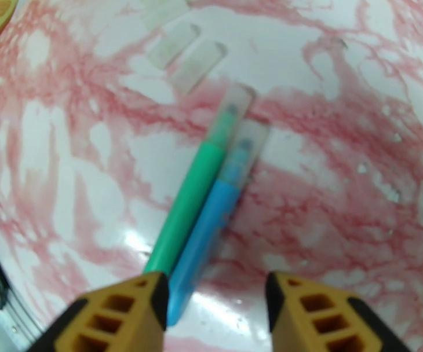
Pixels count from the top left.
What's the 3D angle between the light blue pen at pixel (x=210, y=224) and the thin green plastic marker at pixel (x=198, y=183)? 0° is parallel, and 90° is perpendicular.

1 degree

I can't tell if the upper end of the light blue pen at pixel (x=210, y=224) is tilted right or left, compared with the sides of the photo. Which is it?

right

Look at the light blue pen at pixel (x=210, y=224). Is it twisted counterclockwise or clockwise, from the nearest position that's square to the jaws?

clockwise

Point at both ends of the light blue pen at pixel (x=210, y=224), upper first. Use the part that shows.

(x=257, y=120) and (x=163, y=323)

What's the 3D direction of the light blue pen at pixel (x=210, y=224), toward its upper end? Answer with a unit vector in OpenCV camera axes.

[0.42, -0.91, 0.05]

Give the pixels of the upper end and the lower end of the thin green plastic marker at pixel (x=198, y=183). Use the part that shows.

(x=244, y=88) and (x=153, y=277)

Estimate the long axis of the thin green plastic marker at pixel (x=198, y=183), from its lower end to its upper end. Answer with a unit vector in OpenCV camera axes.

[0.43, -0.90, 0.04]

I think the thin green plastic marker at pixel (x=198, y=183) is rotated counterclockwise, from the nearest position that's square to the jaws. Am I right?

no

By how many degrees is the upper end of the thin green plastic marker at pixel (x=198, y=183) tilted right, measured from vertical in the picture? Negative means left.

26

